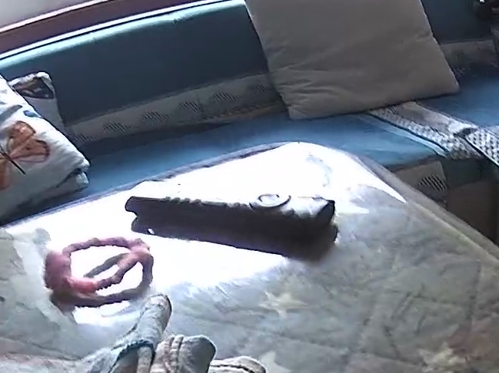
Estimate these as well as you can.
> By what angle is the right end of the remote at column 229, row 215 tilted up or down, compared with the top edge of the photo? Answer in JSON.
{"direction": "down", "degrees": 4}
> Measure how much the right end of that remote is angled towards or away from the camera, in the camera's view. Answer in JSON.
{"direction": "towards", "degrees": 31}
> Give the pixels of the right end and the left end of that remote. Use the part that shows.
column 333, row 224 and column 125, row 209
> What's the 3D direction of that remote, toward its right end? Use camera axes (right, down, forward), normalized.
x=0.88, y=0.03, z=-0.48
